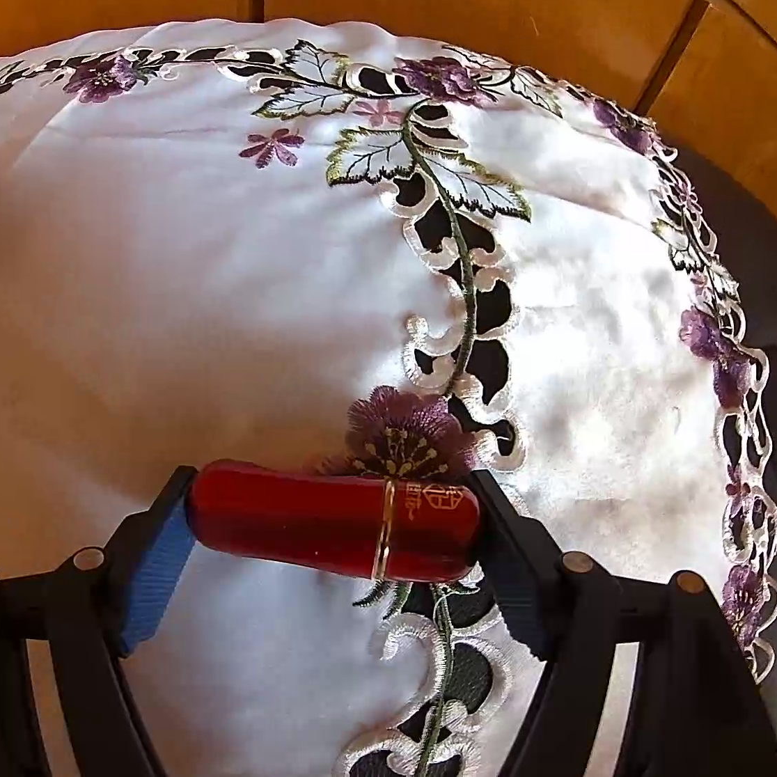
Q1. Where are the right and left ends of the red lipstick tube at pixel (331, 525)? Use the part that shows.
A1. (476, 543) and (187, 493)

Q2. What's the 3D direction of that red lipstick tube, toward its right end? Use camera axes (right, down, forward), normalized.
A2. x=0.99, y=0.14, z=0.02

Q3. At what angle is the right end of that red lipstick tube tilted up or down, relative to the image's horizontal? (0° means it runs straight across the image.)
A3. down by 10 degrees

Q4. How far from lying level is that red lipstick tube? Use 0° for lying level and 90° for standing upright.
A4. 9 degrees

